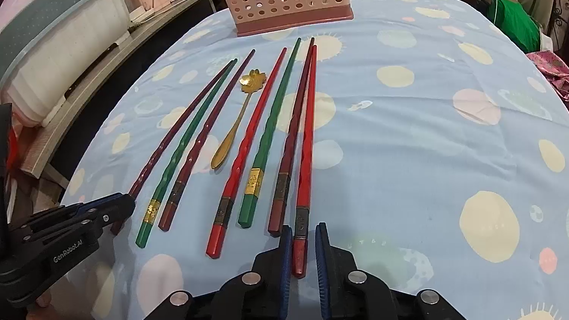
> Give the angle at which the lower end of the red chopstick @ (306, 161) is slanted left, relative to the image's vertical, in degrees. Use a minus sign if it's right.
4
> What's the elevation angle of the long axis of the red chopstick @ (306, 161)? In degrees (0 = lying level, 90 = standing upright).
1°
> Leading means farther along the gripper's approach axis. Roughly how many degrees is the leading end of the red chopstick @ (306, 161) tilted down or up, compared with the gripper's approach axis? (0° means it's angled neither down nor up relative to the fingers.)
42° up
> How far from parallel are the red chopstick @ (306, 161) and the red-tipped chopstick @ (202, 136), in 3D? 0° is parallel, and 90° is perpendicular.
5°
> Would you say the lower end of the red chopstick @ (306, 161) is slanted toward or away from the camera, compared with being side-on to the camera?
toward
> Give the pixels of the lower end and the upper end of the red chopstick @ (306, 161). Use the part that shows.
(297, 278) and (314, 45)
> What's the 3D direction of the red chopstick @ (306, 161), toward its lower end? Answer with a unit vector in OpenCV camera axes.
(-0.11, 0.80, -0.59)
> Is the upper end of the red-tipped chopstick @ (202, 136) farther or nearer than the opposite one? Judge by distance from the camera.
farther
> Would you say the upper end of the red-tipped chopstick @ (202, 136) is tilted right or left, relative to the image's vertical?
right
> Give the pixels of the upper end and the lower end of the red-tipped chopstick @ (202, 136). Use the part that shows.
(254, 49) and (162, 230)
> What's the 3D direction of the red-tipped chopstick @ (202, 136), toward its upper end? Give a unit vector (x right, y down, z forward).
(0.20, -0.80, 0.56)
